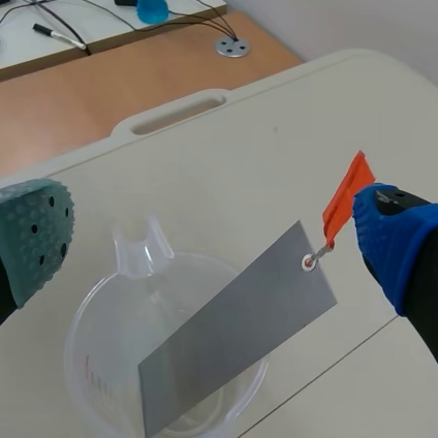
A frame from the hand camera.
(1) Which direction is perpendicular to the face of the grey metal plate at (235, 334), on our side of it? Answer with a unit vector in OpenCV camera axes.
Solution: (-0.75, -0.16, -0.65)
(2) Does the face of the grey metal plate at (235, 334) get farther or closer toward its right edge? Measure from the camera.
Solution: closer
